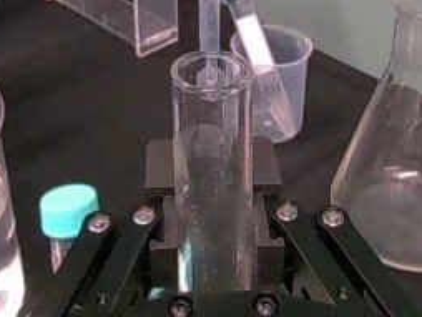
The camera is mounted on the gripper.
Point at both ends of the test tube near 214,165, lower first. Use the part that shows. 215,292 and 214,52
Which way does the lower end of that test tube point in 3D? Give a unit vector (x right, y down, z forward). (0.00, 0.89, 0.45)
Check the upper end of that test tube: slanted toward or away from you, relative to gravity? Away.
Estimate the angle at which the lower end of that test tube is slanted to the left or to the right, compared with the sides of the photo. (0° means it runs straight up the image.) 0 deg.
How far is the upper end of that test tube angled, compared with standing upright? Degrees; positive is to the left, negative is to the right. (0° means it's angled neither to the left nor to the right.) 0
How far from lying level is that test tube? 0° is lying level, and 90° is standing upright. 76 deg.
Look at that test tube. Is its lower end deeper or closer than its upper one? Deeper.
